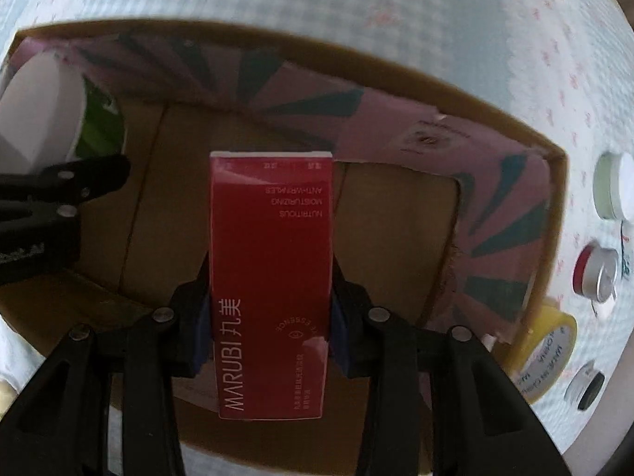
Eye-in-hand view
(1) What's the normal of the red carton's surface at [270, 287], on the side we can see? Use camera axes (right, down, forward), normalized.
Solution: (0.15, 0.05, -0.99)
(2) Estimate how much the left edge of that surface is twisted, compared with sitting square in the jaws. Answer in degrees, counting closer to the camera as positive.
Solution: -1
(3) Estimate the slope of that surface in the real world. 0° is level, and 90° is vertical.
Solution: 8 degrees
